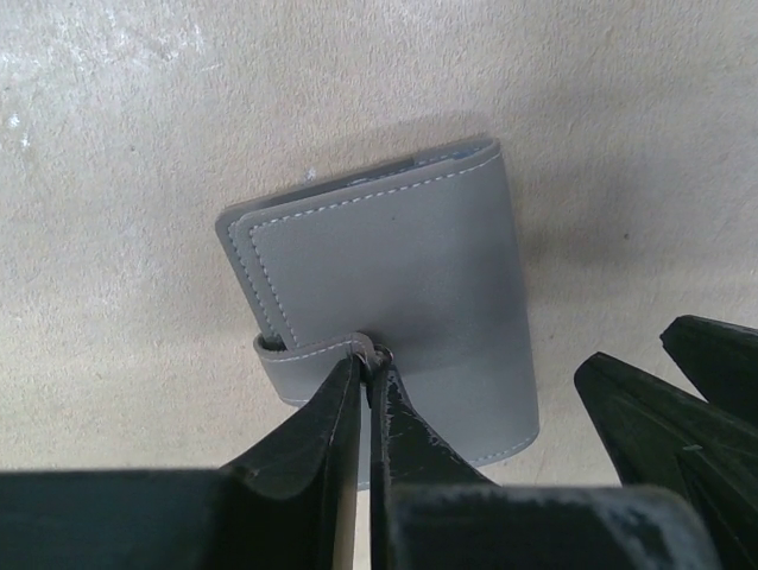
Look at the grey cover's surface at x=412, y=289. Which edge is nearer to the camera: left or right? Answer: left
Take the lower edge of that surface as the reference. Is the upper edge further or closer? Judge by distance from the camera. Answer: closer
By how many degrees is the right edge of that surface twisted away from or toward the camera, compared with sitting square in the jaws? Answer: away by 8°
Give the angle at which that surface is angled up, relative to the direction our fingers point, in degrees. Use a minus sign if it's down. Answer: 21
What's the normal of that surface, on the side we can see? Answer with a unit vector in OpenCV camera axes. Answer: x=0.11, y=0.45, z=-0.89
